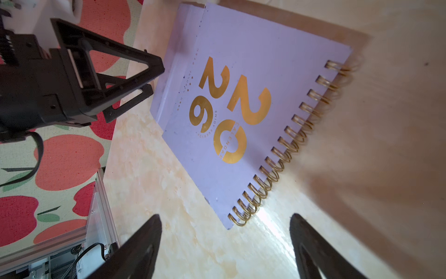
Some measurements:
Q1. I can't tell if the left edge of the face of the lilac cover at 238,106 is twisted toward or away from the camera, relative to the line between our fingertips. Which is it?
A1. away from the camera

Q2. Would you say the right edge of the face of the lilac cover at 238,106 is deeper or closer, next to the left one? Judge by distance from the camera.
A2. closer

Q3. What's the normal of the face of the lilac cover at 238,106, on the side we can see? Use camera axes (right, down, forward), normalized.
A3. x=-0.62, y=0.01, z=-0.78

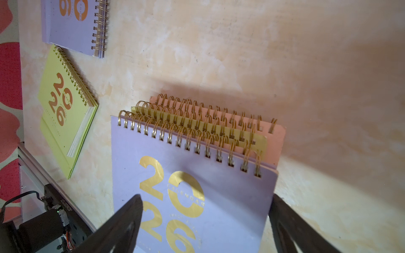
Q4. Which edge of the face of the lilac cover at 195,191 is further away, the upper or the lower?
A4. the lower edge

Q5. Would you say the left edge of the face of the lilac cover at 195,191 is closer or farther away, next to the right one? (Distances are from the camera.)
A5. farther away

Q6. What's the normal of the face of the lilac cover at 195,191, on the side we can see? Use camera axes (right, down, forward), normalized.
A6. x=-0.44, y=0.18, z=-0.88

